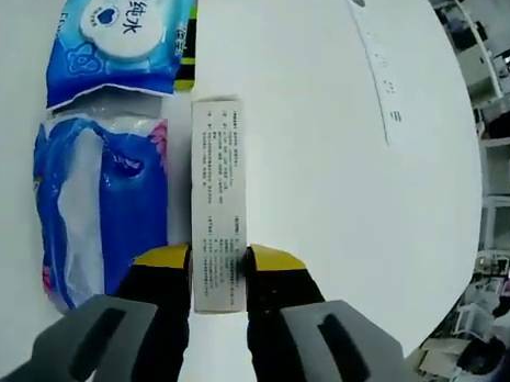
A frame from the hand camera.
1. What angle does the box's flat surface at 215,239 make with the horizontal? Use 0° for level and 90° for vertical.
16 deg.
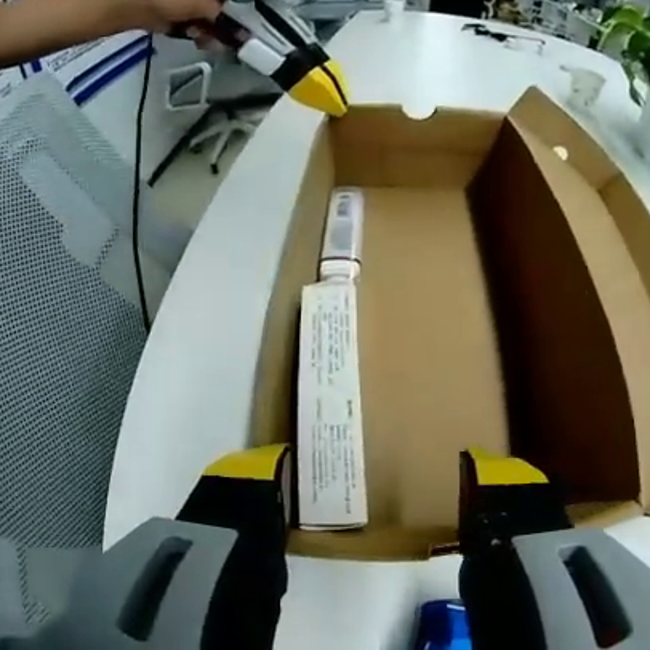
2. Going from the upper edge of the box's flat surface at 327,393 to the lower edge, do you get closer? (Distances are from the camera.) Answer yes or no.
Yes.
